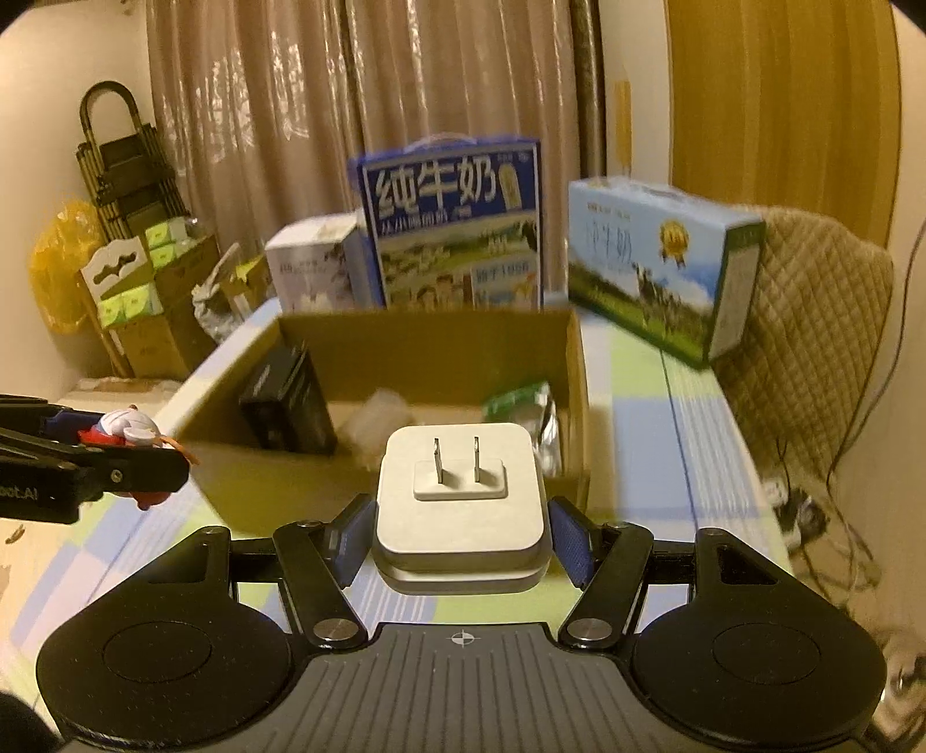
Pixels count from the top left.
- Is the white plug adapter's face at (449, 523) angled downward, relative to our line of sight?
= no
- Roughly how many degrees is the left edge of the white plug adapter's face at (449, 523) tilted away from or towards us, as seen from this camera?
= 6 degrees away
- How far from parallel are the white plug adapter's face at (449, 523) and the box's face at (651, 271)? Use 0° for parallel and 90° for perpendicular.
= 87 degrees
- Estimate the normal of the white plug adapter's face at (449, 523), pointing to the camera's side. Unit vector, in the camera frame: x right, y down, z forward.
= x=-0.07, y=-0.74, z=-0.67
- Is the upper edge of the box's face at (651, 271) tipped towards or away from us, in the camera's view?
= towards
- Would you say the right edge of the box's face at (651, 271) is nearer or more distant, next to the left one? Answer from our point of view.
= nearer
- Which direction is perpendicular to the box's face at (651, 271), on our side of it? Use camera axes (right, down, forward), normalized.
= x=-0.86, y=0.34, z=-0.37
